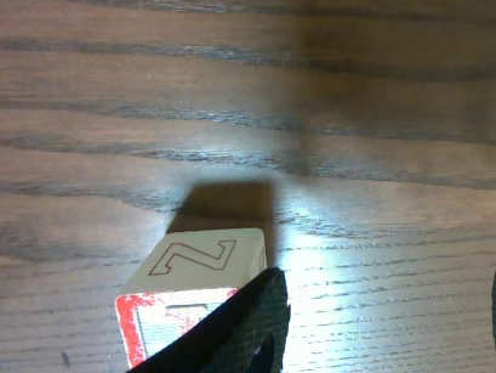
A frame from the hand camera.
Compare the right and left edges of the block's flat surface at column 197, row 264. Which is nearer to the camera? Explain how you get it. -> Normal (right, down, forward): [-0.14, -0.87, -0.47]
Result: right
